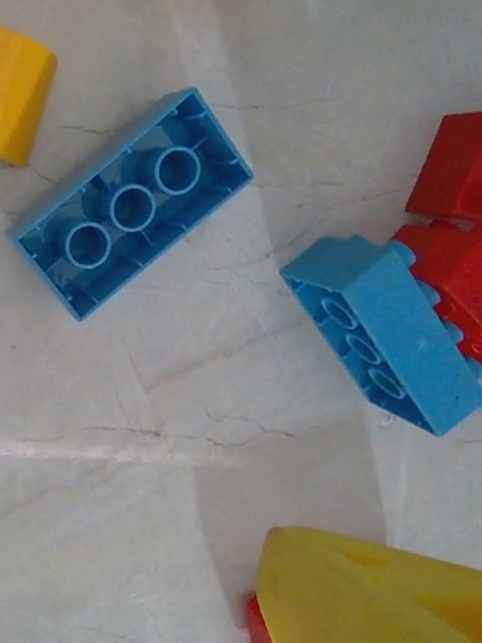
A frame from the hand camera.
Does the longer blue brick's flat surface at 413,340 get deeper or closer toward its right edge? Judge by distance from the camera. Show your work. Normal (right, down, forward): (0.48, 0.24, -0.85)
Result: deeper
